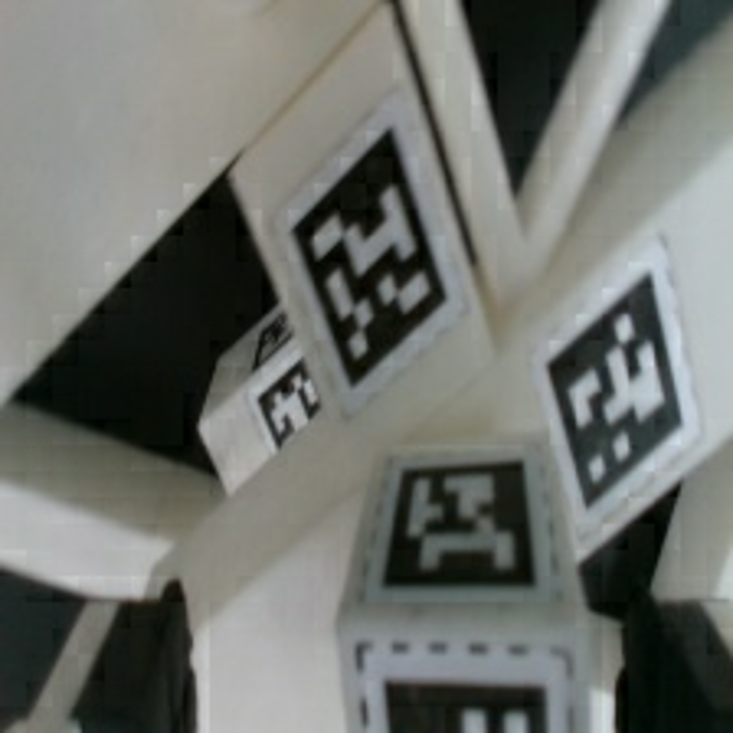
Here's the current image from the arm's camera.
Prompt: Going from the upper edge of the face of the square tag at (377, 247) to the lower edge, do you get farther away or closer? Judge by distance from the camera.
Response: Farther away.

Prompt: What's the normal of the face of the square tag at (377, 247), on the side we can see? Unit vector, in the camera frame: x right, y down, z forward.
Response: (0.02, 0.40, -0.92)

